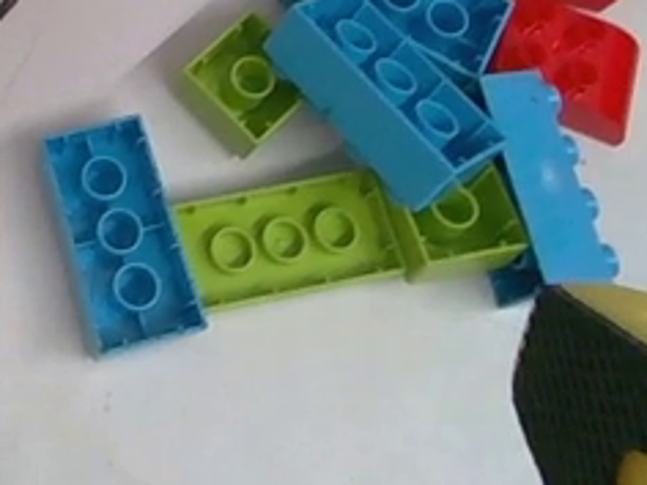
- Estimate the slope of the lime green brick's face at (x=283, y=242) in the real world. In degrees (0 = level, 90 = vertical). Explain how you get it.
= Normal (right, down, forward): (0.29, -0.17, -0.94)
Up: (0.29, -0.19, -0.94)
Result: 2 degrees.
